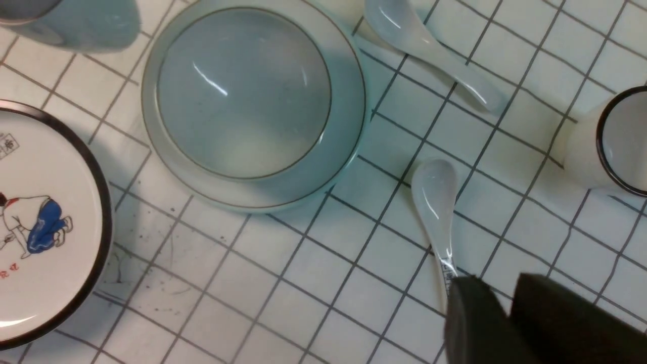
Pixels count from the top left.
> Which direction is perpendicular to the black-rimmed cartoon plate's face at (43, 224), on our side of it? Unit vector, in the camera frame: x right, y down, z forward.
(0.02, -0.08, -1.00)
